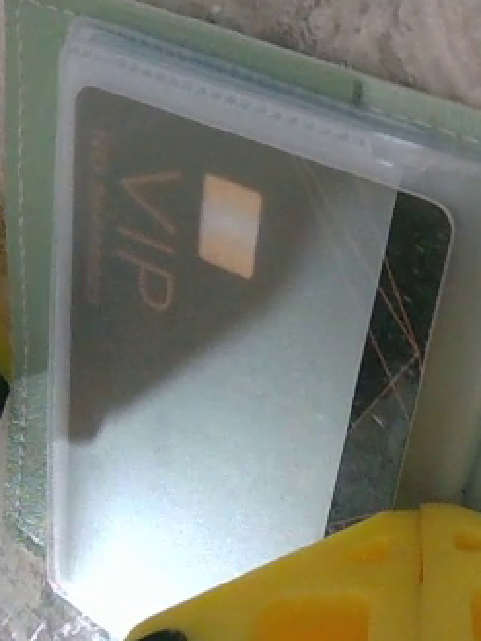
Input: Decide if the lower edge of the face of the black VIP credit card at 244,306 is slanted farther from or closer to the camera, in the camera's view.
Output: Farther
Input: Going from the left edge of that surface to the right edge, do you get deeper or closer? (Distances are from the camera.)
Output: Closer
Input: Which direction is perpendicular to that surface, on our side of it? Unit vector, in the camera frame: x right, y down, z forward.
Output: (-0.67, 0.28, -0.69)
